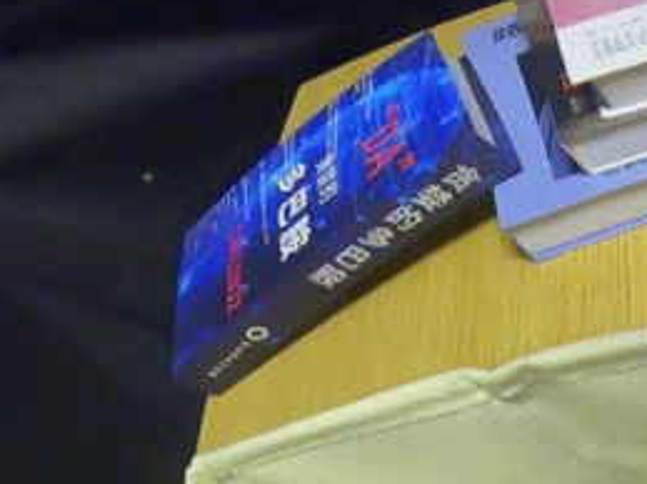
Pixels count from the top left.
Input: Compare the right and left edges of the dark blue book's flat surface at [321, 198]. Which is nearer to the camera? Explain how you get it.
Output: Normal (right, down, forward): [-0.77, -0.45, -0.44]
Result: the right edge
